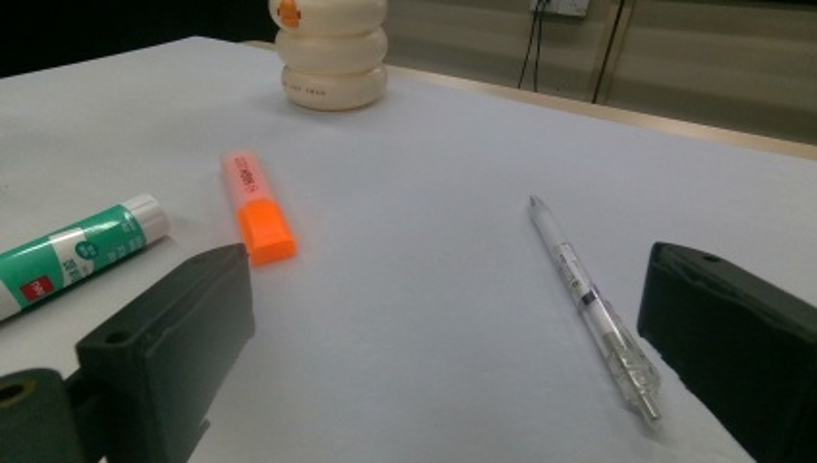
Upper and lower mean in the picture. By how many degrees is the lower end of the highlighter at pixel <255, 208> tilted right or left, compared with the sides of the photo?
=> Right by 21°.
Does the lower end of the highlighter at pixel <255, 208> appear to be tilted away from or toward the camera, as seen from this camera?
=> Toward the camera.
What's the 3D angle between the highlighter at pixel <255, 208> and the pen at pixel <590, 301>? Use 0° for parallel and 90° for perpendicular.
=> 21°.
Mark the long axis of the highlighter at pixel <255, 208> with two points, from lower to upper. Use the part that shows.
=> <277, 262> and <233, 152>
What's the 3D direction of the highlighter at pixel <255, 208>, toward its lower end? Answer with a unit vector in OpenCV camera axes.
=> [0.46, 0.55, -0.70]
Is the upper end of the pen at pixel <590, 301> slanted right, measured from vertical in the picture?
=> No.
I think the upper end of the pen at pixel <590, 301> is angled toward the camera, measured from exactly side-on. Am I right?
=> No.
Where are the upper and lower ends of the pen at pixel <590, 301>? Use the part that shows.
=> <529, 198> and <663, 424>
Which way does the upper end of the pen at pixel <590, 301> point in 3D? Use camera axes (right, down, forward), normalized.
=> [-0.11, -0.62, 0.78]
